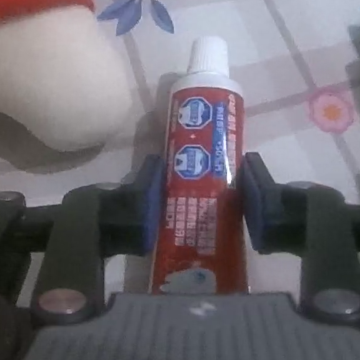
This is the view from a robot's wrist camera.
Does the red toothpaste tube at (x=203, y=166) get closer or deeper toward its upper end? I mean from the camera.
Deeper.
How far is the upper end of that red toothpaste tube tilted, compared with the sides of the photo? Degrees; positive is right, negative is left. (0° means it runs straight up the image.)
2
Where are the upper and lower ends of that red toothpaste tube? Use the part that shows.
(x=207, y=36) and (x=198, y=295)
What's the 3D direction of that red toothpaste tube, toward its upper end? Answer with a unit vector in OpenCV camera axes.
[0.06, -0.90, 0.43]
